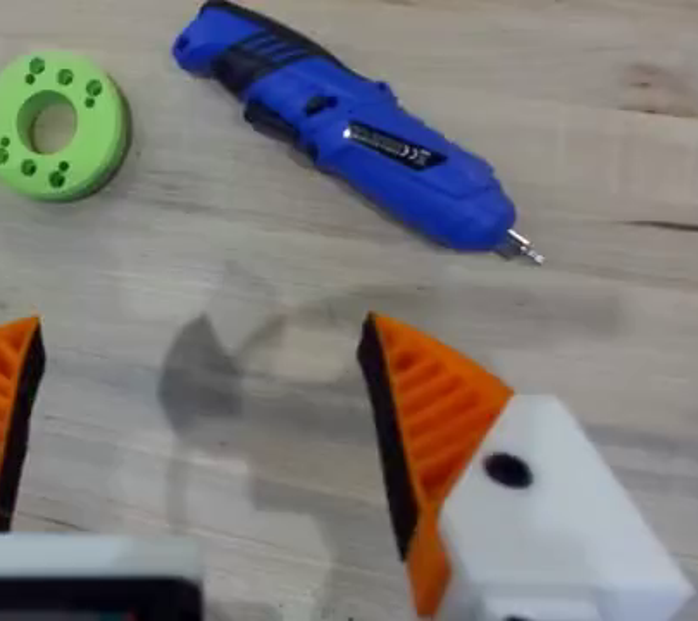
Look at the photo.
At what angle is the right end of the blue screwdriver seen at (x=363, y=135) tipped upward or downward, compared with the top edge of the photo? Downward by 36°.
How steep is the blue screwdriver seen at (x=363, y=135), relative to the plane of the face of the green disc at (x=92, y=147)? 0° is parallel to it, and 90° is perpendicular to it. 3°.
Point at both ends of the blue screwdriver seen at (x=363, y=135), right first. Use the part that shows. (x=540, y=265) and (x=192, y=11)
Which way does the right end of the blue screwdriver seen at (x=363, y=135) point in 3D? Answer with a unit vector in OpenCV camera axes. (0.77, 0.64, 0.00)
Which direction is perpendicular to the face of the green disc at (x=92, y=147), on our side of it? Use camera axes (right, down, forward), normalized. (0.08, -0.01, -1.00)
